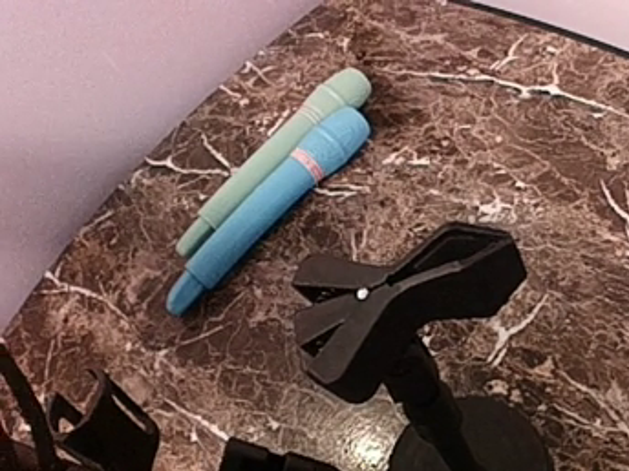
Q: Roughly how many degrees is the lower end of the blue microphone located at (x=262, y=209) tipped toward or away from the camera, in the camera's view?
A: Toward the camera by 8 deg.
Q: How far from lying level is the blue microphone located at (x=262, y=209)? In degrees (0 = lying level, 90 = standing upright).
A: 4 deg.
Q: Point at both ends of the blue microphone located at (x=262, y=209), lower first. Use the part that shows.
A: (x=169, y=311) and (x=362, y=115)
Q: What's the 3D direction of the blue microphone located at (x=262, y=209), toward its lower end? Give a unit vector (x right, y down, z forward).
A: (-0.69, 0.70, -0.16)
